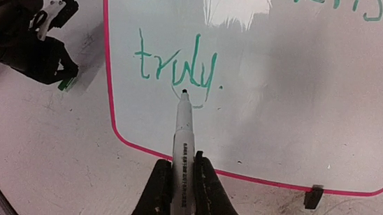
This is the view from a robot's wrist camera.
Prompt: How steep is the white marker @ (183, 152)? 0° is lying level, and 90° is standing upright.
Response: 27 degrees.

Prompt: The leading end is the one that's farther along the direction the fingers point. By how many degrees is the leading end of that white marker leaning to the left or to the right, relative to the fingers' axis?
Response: To the right by 2 degrees.

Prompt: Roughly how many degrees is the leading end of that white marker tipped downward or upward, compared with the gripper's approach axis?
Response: Downward by 4 degrees.

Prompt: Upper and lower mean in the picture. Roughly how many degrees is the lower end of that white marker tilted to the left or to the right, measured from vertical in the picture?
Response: To the left by 2 degrees.

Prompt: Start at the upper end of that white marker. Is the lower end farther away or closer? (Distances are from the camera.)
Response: Closer.

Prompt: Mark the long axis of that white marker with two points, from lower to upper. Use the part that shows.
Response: (181, 214) and (185, 89)

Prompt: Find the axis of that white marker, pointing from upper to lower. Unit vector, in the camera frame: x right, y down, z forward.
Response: x=0.01, y=0.60, z=-0.80

